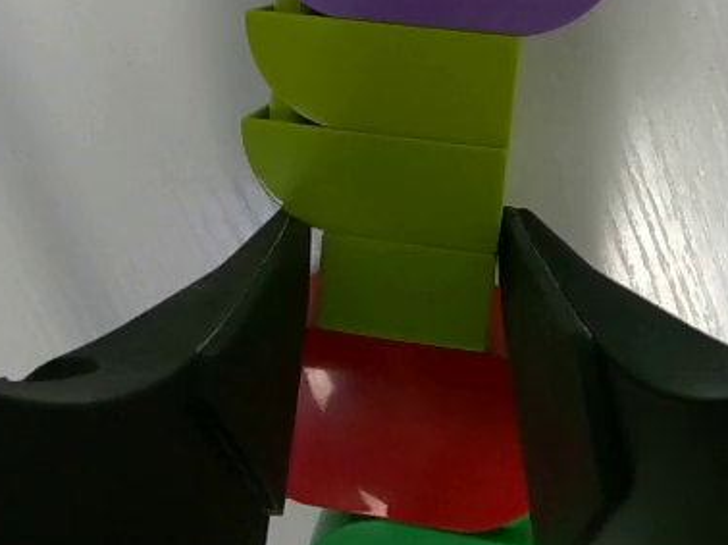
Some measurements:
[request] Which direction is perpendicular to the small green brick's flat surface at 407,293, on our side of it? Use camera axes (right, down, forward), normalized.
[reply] [-0.14, 0.41, -0.90]
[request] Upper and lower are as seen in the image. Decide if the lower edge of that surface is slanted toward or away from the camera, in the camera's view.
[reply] away
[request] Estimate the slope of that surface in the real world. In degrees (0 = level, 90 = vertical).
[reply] 3 degrees
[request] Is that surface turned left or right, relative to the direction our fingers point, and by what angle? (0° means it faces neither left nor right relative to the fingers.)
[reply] 6 degrees left
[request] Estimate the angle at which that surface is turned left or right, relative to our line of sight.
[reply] 5 degrees left
